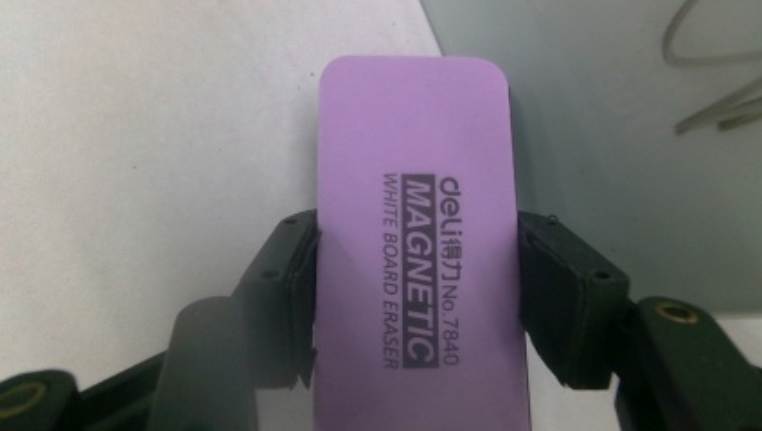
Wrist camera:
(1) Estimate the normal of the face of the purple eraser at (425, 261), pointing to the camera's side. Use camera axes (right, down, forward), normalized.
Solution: [0.03, -0.15, -0.99]
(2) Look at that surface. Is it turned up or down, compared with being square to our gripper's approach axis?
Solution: Up.
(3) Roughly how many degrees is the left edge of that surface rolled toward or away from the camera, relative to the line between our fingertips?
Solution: 1° toward.
